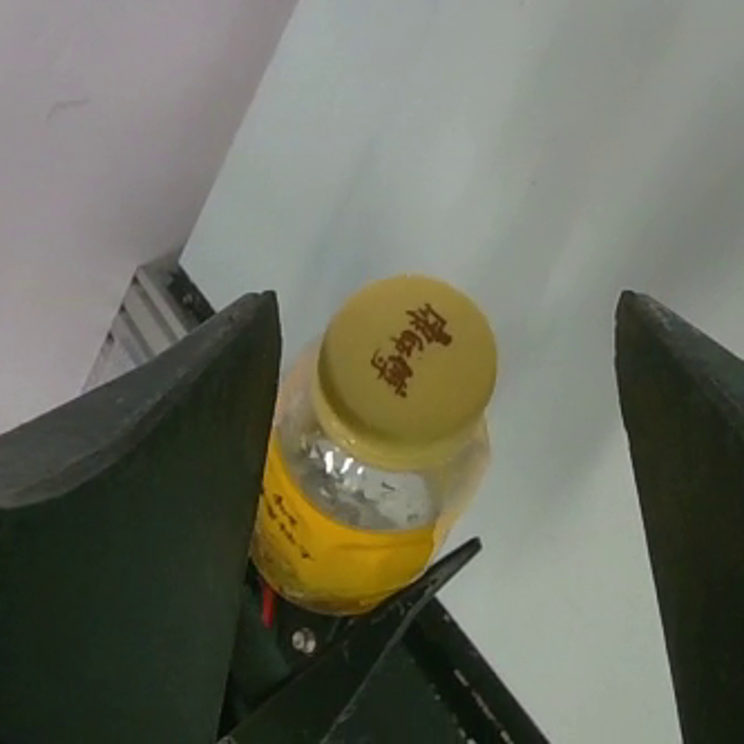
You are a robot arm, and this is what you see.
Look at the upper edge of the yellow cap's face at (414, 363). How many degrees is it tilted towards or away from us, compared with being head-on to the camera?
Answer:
Away from us by 6°
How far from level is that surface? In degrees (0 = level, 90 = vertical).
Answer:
52°
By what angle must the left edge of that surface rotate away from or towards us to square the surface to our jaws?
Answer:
Turn it away from us by 9°
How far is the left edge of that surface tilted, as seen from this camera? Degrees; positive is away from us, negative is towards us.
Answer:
-6
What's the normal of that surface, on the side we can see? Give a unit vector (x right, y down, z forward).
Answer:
x=0.05, y=-0.10, z=-0.99
